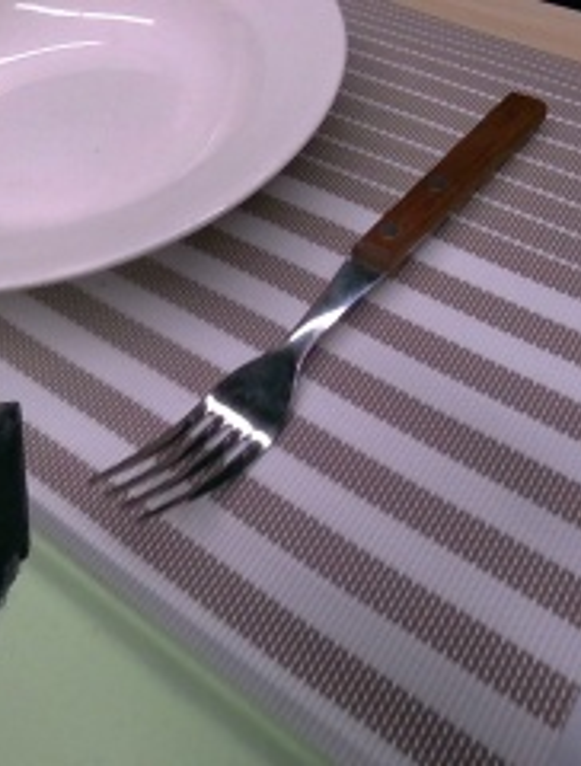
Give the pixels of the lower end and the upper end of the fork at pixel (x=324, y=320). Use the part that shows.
(x=138, y=526) and (x=530, y=93)
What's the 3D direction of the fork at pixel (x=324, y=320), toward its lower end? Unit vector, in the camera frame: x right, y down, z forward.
[-0.63, 0.71, -0.33]
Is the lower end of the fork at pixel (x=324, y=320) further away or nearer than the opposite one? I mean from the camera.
Nearer.
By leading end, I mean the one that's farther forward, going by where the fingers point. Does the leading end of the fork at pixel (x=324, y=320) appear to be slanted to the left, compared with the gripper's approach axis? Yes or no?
No.
